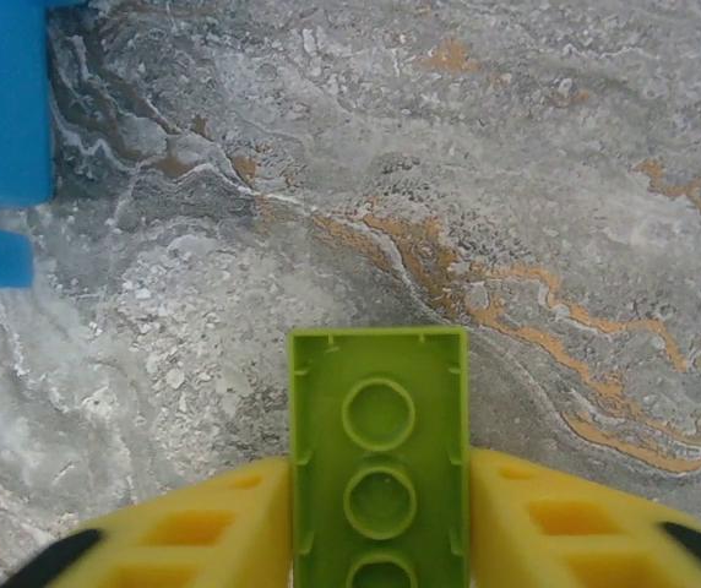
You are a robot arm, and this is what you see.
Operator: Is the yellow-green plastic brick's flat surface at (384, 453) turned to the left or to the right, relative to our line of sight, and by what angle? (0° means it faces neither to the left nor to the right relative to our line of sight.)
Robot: 2° left.
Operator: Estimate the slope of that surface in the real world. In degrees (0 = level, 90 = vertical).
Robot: 3°.
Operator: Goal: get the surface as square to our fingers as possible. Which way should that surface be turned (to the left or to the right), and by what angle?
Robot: Turn it 3° right.
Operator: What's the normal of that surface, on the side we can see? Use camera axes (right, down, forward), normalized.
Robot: [-0.10, -0.05, -0.99]
